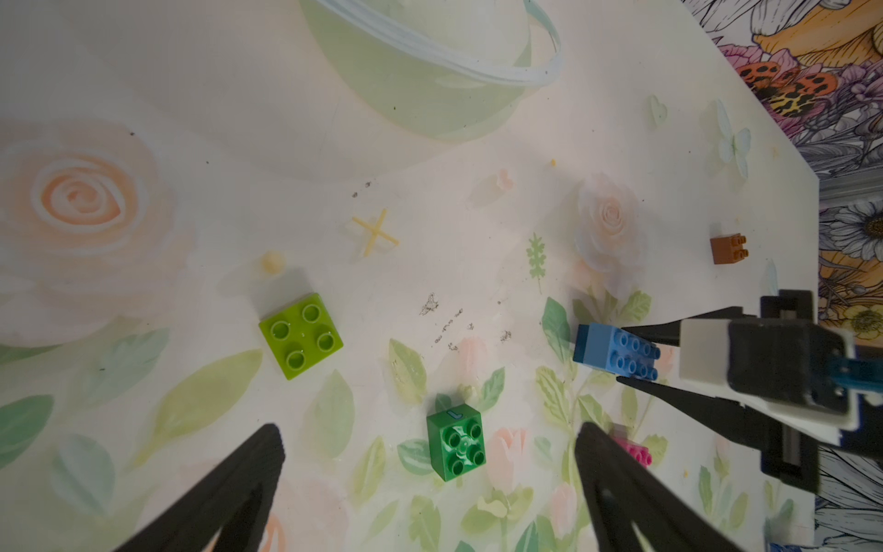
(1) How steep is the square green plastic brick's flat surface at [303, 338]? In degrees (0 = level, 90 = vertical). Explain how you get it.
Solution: Normal (right, down, forward): x=0.49, y=0.01, z=-0.87
Up: x=0.47, y=-0.05, z=-0.88
Result: 4 degrees
